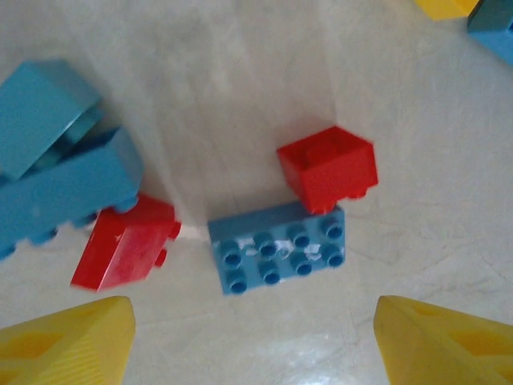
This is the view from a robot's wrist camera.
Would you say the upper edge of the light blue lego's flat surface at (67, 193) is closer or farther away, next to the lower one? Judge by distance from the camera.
closer

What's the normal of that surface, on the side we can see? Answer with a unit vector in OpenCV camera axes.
[0.23, 0.38, -0.89]

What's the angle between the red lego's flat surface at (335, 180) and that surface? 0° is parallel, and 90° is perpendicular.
1 deg

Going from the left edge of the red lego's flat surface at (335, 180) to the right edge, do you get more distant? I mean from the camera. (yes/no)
yes

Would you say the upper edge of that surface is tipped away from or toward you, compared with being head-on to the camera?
toward

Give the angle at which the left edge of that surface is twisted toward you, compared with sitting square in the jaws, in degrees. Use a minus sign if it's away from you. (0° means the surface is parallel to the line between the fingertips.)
12

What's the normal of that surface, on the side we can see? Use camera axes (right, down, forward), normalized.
[0.22, 0.39, -0.90]

